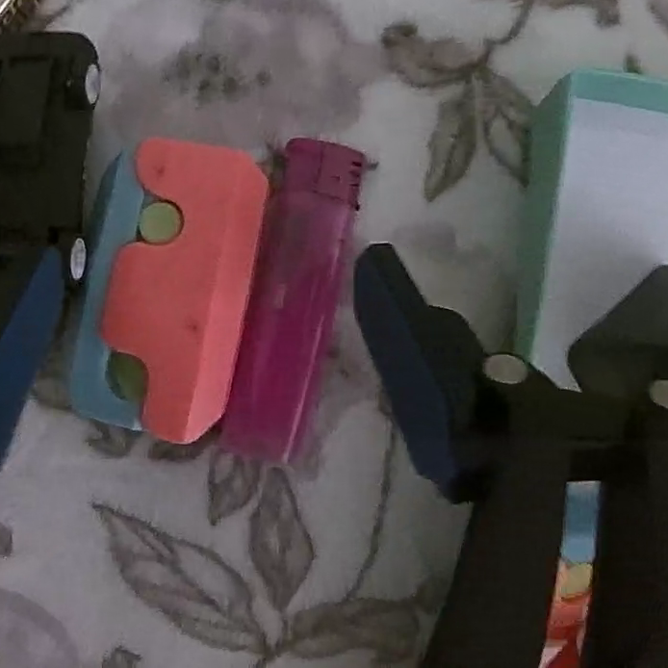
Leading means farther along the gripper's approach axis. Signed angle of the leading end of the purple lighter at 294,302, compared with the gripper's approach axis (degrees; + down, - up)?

-56

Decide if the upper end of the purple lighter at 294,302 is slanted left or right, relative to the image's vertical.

Right.

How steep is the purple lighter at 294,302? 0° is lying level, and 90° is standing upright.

1°.

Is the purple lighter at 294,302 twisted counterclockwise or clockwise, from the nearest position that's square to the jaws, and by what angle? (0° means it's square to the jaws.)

14° clockwise.

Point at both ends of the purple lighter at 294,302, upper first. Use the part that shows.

323,140 and 259,461

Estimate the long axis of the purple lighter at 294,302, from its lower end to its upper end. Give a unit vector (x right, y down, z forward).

(0.17, -0.98, -0.02)

